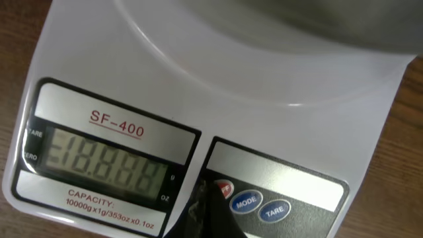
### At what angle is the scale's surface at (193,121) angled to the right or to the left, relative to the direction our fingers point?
4° right

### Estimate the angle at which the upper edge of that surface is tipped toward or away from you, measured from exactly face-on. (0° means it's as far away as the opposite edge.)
8° toward

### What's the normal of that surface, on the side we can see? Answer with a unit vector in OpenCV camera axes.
[0.06, 0.13, -0.99]

